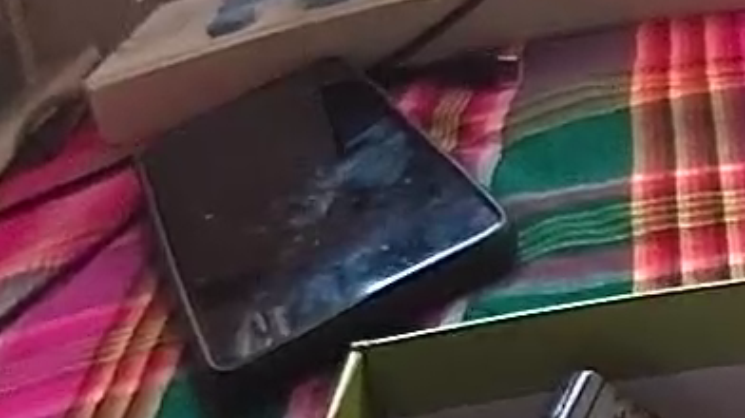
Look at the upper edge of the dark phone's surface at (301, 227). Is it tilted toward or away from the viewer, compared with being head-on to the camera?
away

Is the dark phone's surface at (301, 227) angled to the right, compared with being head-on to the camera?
no

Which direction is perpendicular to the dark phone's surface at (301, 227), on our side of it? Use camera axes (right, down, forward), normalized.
(-0.31, -0.84, -0.44)

